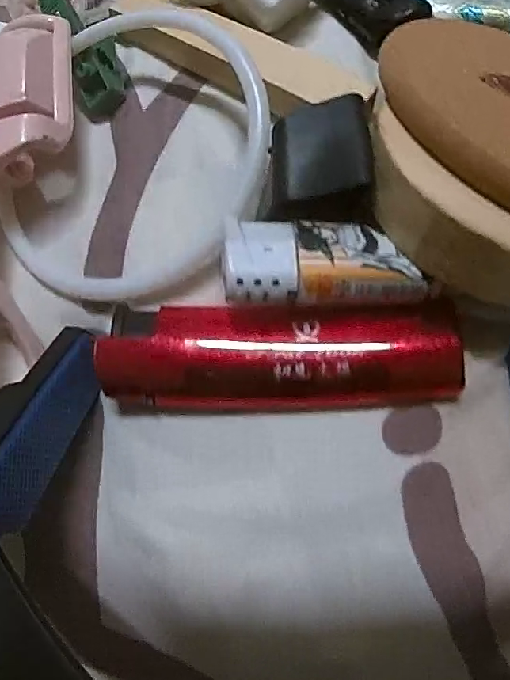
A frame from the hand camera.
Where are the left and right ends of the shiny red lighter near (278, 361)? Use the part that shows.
(94, 355) and (462, 352)

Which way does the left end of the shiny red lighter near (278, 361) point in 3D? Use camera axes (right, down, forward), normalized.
x=-1.00, y=0.00, z=0.02

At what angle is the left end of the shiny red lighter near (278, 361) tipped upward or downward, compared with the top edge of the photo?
0 deg.

